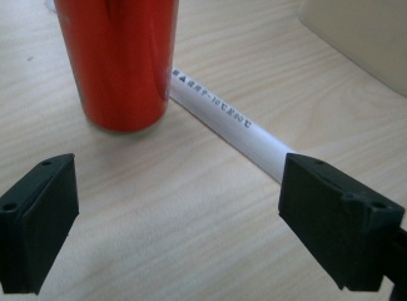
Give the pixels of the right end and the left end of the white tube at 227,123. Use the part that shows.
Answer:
291,171 and 167,77
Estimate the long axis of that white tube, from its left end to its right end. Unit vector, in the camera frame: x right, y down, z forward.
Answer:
x=0.75, y=0.62, z=-0.23
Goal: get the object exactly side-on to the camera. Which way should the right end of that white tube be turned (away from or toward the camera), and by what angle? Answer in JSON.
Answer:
{"turn": "away", "degrees": 14}
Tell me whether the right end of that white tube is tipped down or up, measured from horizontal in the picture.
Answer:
Down.
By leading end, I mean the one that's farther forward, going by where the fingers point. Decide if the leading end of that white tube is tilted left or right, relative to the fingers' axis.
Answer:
Left.
